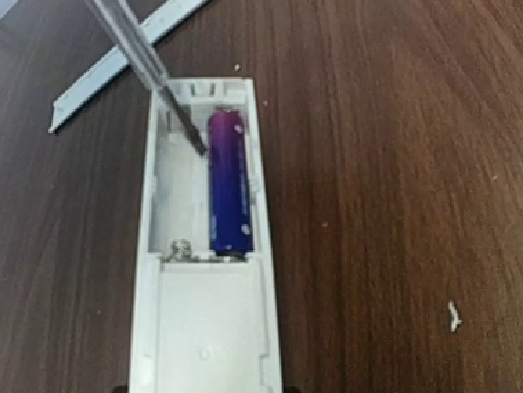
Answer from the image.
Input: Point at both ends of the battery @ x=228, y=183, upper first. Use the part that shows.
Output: x=222, y=109 and x=233, y=257
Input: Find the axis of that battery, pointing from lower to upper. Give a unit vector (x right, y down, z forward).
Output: (-0.10, -0.82, 0.56)
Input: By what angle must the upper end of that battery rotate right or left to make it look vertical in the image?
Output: turn it right by 4°
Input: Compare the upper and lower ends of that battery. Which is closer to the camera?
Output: the lower end
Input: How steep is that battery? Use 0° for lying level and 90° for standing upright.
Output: 1°
